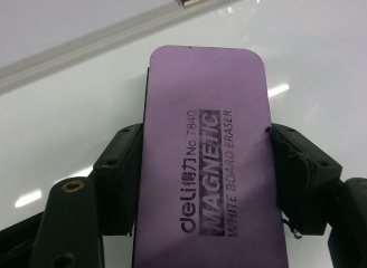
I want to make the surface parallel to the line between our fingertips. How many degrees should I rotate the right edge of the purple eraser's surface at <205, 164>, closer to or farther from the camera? Turn it closer to the camera by 3 degrees.
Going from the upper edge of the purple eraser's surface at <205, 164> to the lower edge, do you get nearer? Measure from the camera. Yes.
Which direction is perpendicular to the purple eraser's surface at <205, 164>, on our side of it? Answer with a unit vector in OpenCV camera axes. (0.05, -0.36, -0.93)
